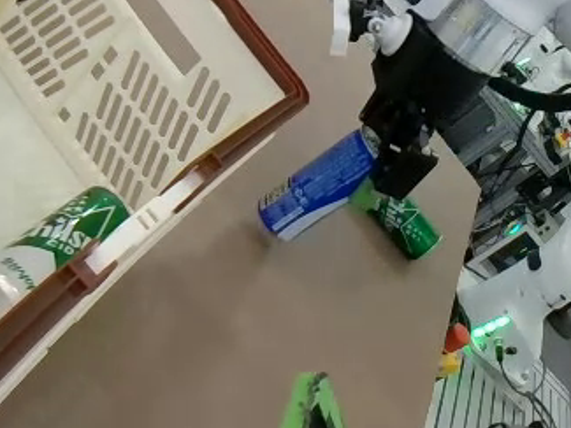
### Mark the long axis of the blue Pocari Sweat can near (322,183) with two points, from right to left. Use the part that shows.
(376,137) and (268,230)

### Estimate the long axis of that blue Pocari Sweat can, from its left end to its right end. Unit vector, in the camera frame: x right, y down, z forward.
(0.67, -0.58, -0.45)

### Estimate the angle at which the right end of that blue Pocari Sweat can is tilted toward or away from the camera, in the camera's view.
23 degrees toward the camera

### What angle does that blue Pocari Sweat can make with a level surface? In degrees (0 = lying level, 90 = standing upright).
84 degrees

